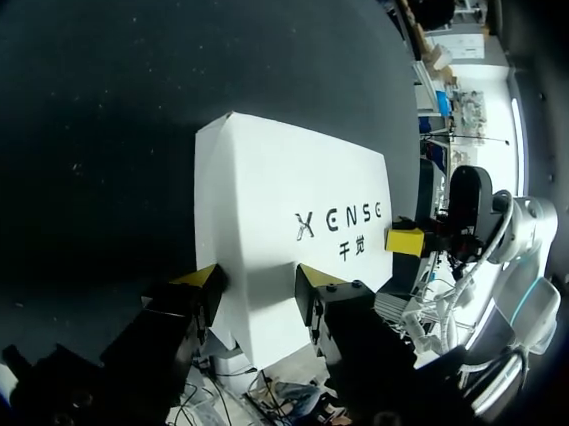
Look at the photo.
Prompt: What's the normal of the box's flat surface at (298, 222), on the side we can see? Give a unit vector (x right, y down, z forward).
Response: [0.67, 0.00, -0.75]

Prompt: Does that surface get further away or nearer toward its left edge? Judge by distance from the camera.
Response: Nearer

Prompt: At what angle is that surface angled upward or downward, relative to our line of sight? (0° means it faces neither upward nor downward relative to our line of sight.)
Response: 3 deg downward

